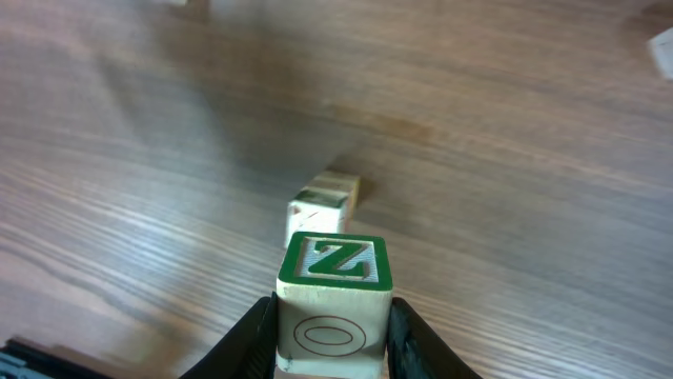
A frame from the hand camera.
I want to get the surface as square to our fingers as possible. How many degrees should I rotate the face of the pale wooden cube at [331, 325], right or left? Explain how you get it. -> Normal (right, down, forward): (-0.05, 0.27, -0.96)
Fingers: (0.00, -0.42, 0.91)
Result: turn it right by 3 deg
